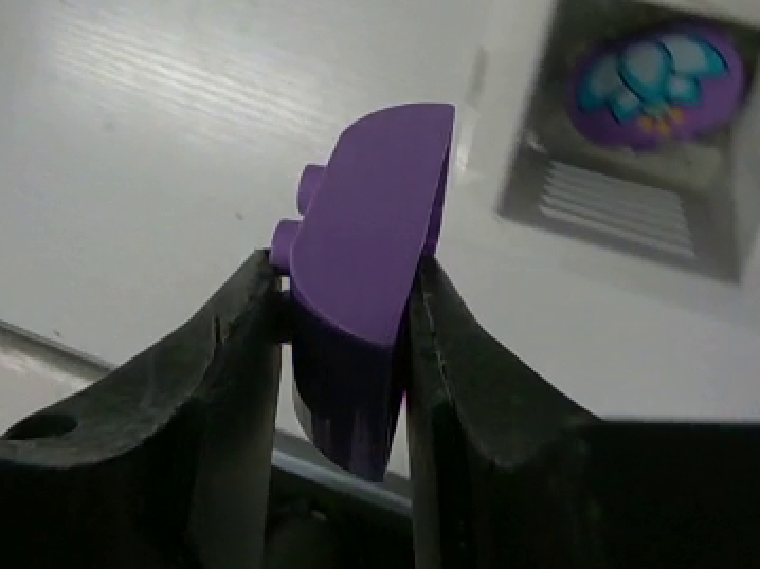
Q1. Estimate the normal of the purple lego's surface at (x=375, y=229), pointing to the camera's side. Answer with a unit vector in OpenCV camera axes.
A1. x=0.02, y=-0.56, z=-0.83

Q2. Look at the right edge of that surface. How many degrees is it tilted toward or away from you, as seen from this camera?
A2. away by 1°

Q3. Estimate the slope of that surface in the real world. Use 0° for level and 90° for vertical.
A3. 58°

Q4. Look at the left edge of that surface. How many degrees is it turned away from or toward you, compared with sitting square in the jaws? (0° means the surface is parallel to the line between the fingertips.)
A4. toward by 1°

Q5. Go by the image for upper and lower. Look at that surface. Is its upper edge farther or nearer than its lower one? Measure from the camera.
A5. farther

